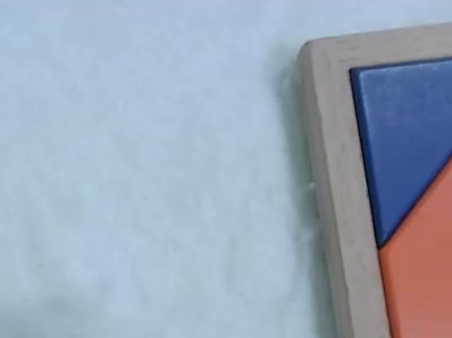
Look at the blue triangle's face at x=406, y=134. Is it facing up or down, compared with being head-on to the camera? Up.
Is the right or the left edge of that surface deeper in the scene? Right.
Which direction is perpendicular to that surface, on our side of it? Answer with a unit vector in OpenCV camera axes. [0.20, -0.25, -0.95]
